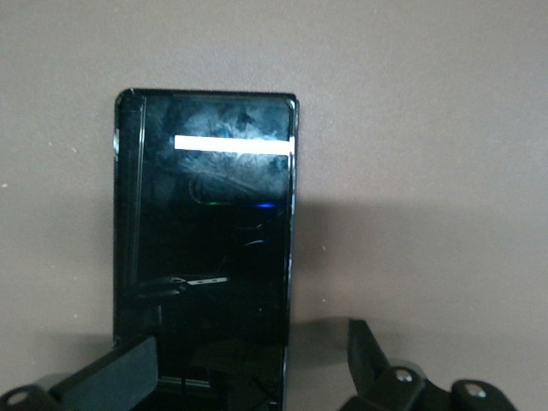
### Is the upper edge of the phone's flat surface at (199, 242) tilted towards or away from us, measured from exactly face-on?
towards

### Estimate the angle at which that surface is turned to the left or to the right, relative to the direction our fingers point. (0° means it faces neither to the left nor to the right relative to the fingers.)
left by 1°

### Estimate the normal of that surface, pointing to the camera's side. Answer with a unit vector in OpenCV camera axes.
(-0.02, 0.10, -0.99)

